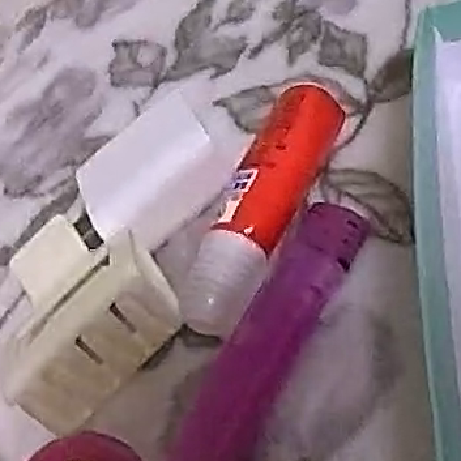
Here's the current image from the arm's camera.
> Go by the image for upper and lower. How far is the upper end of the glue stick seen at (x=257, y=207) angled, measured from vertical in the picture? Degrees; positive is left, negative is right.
-27
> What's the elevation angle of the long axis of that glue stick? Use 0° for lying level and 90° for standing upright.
6 deg.
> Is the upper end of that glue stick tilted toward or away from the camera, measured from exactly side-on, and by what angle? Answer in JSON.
{"direction": "away", "degrees": 20}
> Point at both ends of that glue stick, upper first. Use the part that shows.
(x=324, y=88) and (x=199, y=332)
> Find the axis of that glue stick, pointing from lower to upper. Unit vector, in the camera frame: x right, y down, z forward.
(0.41, -0.86, 0.30)
